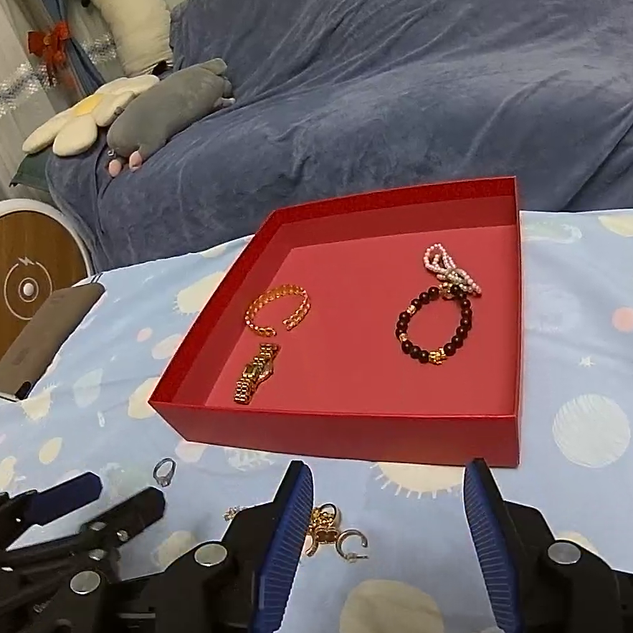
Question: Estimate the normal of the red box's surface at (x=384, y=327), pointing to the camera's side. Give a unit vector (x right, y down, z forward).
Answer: [-0.37, -0.71, -0.61]

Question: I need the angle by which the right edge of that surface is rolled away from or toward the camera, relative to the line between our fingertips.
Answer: 15 degrees toward

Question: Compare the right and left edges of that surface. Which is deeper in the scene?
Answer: left

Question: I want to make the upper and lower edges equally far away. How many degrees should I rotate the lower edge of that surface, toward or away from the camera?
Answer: turn it 46 degrees away from the camera

